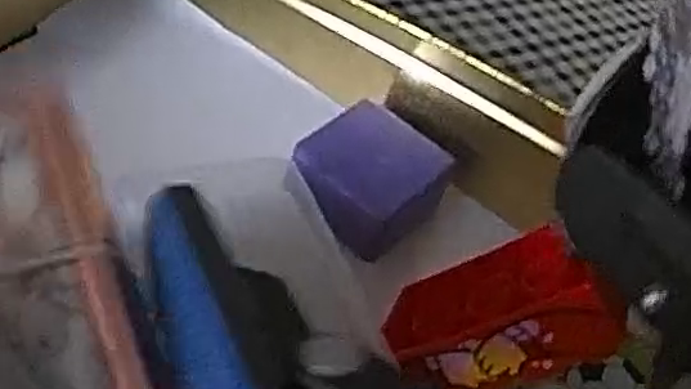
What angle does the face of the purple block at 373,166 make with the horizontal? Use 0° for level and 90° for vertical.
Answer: 10 degrees
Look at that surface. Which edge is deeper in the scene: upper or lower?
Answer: the upper edge
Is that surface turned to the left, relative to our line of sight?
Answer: no
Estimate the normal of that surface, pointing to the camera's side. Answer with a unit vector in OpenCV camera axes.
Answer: (0.23, -0.61, -0.76)
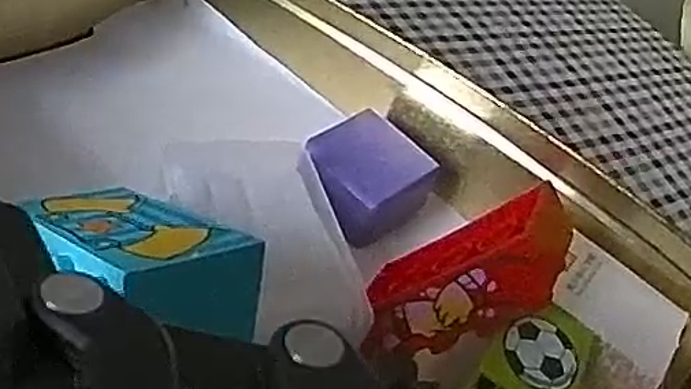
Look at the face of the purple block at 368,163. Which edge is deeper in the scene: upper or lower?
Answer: the upper edge
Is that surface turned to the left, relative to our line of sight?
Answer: no
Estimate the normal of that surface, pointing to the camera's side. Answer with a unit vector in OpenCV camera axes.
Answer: (0.32, -0.68, -0.67)
